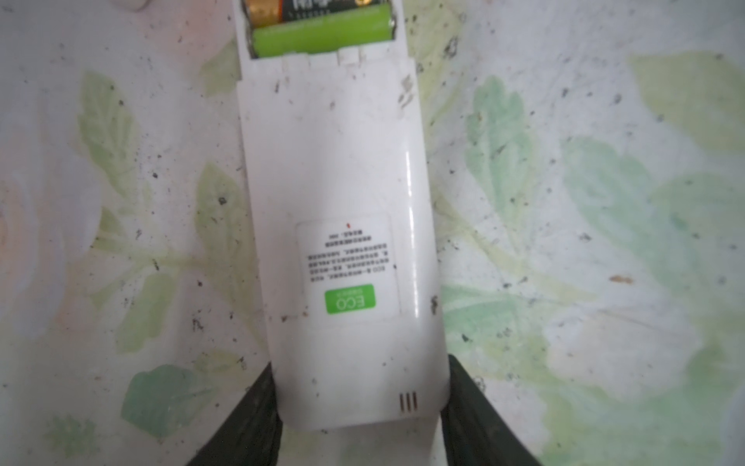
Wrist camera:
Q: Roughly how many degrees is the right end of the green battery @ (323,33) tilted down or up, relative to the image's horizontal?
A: up by 9 deg
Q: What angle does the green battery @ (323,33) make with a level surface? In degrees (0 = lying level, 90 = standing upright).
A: 9 deg
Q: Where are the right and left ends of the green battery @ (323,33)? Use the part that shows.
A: (394,22) and (252,45)
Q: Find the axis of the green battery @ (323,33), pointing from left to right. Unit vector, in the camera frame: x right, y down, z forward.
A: [0.99, -0.14, 0.02]
